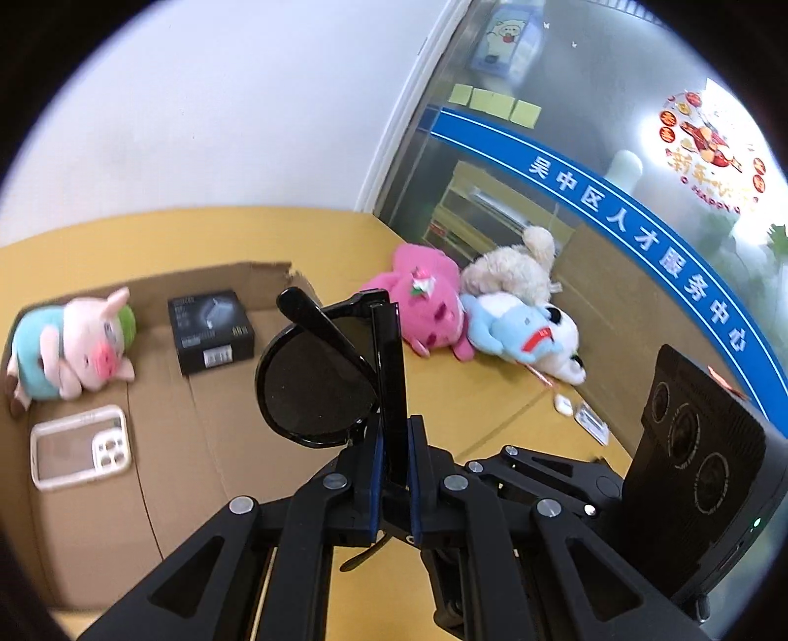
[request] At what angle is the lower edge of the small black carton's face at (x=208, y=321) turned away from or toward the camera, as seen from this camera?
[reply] toward by 49°
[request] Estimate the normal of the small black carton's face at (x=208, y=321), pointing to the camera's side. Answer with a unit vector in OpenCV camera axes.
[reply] (0.36, -0.75, -0.56)
